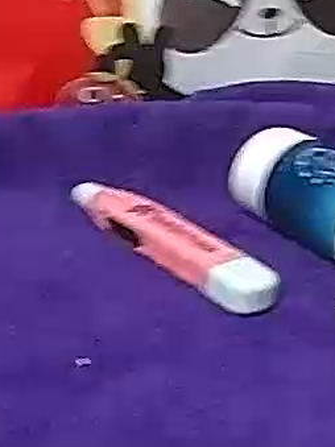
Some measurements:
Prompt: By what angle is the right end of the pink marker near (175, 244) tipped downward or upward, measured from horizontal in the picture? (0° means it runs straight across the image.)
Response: Down by 31°.

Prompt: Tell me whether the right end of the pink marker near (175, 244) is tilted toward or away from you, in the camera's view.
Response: Toward.

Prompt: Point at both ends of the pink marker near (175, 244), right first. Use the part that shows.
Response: (272, 306) and (75, 186)

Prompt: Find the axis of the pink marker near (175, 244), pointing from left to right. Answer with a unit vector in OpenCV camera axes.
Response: [0.62, 0.39, -0.69]

